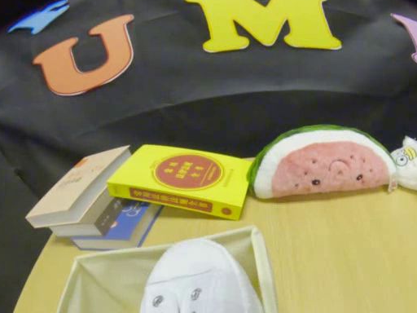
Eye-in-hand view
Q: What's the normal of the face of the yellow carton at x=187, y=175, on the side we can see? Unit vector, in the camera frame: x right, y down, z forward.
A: x=0.08, y=-0.84, z=-0.54
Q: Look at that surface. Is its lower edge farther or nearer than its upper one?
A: Nearer.
